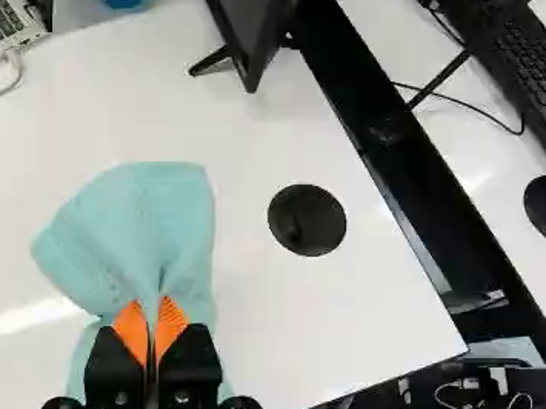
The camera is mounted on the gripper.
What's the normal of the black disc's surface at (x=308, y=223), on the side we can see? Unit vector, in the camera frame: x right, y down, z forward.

(0.27, -0.42, -0.87)

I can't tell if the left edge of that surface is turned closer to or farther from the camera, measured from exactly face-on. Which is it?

closer

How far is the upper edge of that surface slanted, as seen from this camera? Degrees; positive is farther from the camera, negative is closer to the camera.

23

